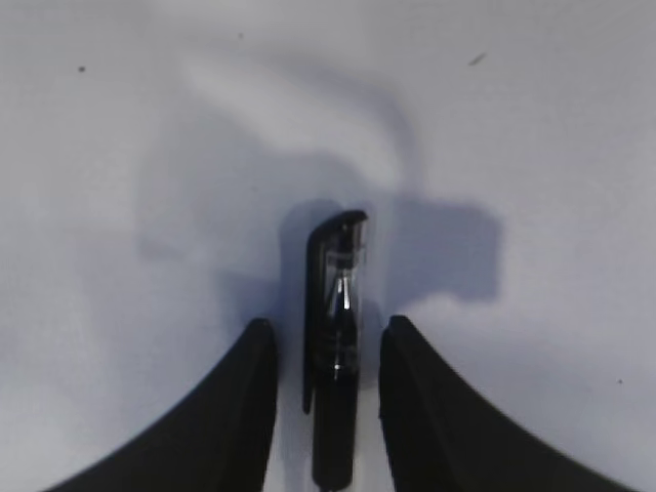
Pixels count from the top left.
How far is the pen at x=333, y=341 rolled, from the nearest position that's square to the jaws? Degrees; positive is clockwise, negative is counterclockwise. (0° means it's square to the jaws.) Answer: 0
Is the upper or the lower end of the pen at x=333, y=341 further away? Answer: Lower.
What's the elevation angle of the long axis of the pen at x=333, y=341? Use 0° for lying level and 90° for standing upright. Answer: 2 degrees.
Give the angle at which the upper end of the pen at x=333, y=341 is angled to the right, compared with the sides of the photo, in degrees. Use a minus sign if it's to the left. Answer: 0
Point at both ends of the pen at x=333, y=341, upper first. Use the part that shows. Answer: x=334, y=209 and x=332, y=491
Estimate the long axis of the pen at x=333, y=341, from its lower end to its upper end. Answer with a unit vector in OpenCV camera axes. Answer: [0.00, -0.97, -0.26]
